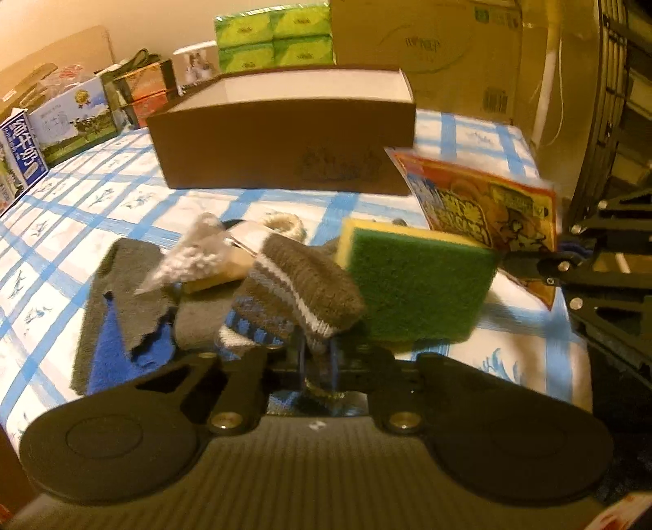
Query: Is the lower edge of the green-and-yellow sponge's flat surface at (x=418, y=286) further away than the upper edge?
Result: Yes.
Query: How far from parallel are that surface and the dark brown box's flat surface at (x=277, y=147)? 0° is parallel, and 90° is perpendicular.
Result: 21°.
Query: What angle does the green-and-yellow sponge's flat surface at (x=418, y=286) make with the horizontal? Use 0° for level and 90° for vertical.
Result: 74°.
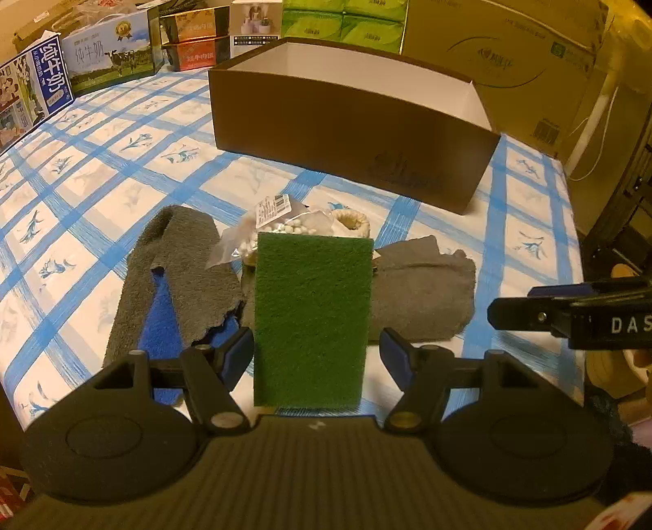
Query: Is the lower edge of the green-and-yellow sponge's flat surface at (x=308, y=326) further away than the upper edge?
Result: Yes.
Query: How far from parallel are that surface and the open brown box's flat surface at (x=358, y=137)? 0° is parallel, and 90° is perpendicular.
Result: 52°.
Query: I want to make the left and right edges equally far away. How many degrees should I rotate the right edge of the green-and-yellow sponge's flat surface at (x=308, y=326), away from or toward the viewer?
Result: Turn it toward the viewer by 4°.
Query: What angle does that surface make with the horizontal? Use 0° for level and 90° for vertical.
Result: 41°.
